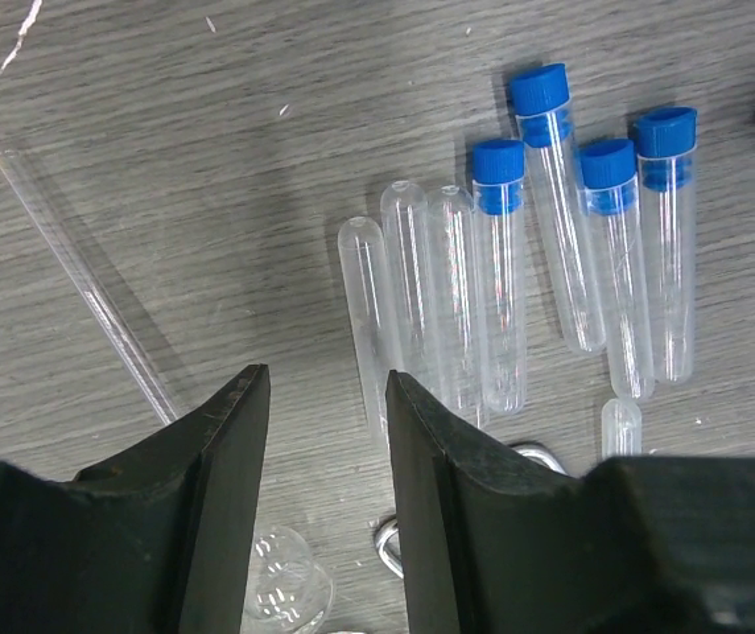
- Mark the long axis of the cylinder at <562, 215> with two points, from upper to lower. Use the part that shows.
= <533, 69> and <588, 354>
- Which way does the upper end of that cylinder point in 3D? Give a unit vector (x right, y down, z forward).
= (-0.35, -0.78, -0.53)
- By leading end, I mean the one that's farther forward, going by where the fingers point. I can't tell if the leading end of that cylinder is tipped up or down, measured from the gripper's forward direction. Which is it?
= Up
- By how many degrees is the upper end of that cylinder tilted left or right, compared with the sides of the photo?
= 11 deg left
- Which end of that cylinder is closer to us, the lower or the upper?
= Upper
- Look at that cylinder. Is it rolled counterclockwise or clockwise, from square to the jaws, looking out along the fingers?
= Counterclockwise
